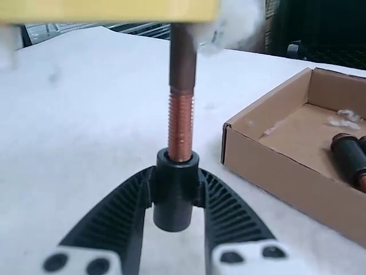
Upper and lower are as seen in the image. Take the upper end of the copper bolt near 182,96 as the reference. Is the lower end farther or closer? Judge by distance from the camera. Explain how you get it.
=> Ends: lower 180,161; upper 184,23
Axis, upper to lower (right, down, forward): x=-0.03, y=0.90, z=0.43
Result: Farther.
